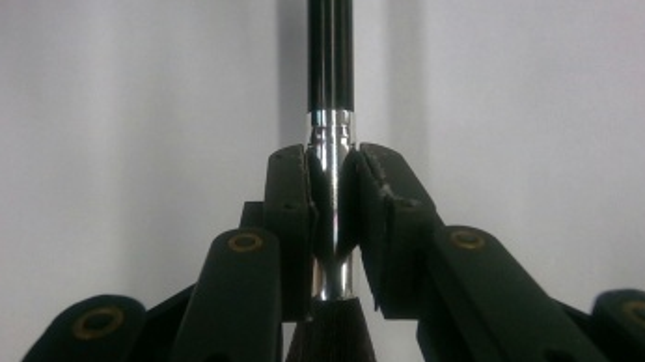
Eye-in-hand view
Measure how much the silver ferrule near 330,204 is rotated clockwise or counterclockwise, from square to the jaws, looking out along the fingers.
counterclockwise by 2 degrees
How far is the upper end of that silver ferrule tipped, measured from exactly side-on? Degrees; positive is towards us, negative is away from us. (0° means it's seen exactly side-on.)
-1
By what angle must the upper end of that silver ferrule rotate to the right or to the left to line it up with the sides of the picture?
turn it to the right by 2 degrees
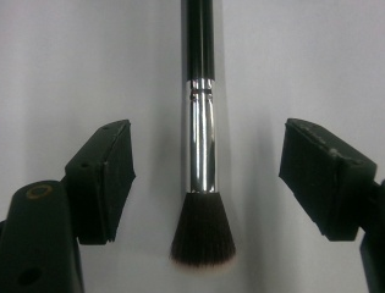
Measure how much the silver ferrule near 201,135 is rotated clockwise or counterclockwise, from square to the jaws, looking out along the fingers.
0 degrees
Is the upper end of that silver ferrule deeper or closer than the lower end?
deeper
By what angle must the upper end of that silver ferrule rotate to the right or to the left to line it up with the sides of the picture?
0 degrees
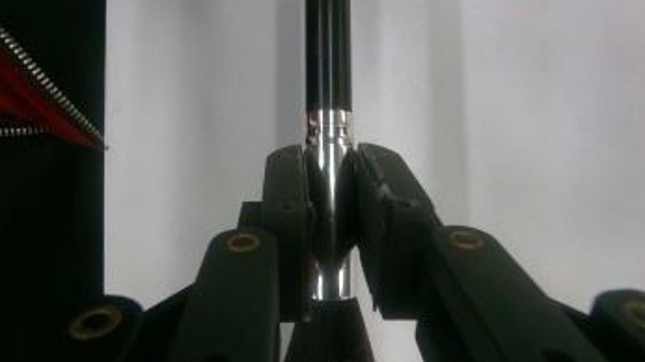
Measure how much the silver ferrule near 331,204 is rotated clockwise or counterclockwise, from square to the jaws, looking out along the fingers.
counterclockwise by 1 degree
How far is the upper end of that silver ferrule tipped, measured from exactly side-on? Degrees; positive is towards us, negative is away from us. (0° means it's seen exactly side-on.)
5
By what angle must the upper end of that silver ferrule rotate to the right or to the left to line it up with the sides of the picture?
0 degrees
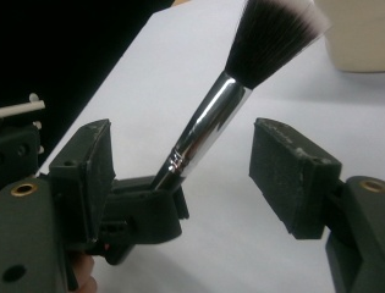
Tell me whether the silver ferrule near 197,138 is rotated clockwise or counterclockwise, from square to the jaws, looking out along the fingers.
clockwise
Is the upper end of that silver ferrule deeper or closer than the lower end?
closer
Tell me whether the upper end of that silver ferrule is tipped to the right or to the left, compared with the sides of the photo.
to the right
